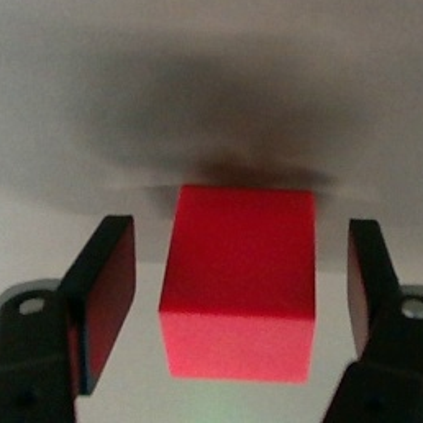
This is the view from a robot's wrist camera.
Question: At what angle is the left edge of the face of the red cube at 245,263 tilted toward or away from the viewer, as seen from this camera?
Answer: Away by 1°.

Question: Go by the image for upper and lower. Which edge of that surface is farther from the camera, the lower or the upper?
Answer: Upper.

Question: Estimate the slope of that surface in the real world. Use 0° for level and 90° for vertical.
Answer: 82°.

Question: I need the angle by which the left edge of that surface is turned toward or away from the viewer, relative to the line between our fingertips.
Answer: Toward by 2°.

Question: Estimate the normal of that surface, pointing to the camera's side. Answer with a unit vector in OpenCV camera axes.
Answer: (-0.06, -0.49, -0.87)

